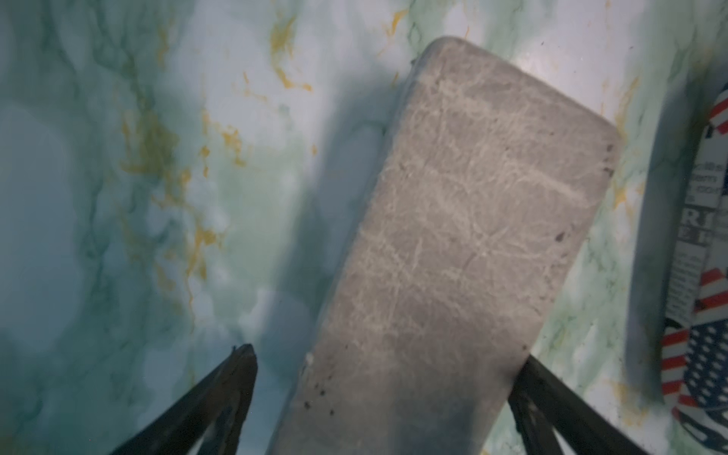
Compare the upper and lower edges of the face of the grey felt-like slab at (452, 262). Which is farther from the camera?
lower
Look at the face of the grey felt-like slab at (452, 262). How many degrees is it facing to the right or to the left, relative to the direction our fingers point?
1 degree right
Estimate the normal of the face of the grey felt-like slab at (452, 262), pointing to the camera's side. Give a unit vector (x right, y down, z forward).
(-0.02, 0.16, -0.99)
